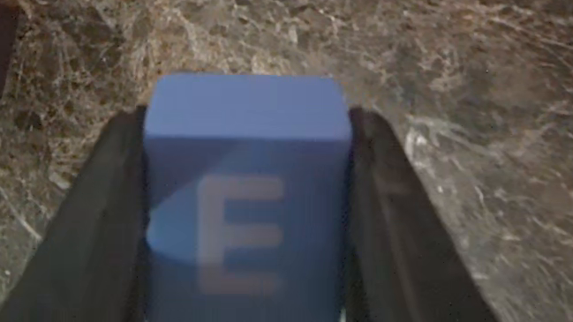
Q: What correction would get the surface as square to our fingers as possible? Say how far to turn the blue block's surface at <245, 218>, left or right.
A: Turn it right by 1°
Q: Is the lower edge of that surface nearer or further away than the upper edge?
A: Further away
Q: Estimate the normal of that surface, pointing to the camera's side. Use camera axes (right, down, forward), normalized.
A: x=0.05, y=0.58, z=-0.82
